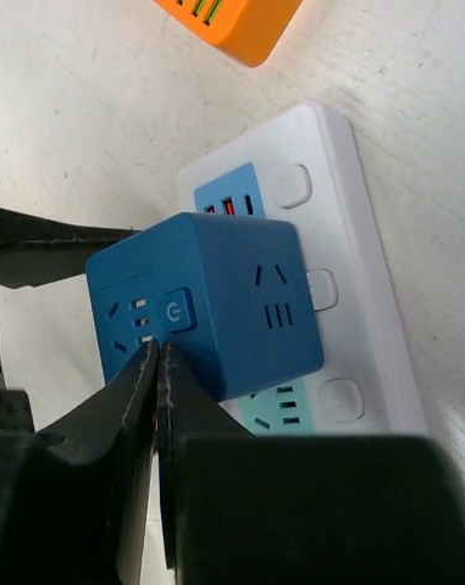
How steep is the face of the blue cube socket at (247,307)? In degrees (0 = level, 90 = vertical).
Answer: 88°.
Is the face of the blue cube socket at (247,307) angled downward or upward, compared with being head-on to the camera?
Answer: Up.
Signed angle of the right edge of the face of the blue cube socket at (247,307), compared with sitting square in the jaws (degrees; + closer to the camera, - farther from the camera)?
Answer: -43
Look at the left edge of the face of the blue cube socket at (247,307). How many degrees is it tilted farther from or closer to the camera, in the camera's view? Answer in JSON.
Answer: {"direction": "closer", "degrees": 52}
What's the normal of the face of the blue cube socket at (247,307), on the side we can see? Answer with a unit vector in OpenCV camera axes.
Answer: x=0.76, y=-0.20, z=-0.62
